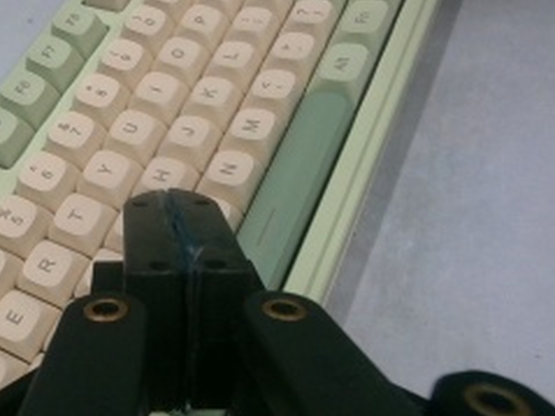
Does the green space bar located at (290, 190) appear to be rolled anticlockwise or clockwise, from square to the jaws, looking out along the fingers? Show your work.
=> Ends: upper (334, 91); lower (250, 280)
Axis, lower to upper (right, down, forward): x=0.33, y=-0.78, z=0.54
Fingers: x=-0.25, y=-0.19, z=0.95
Result: clockwise
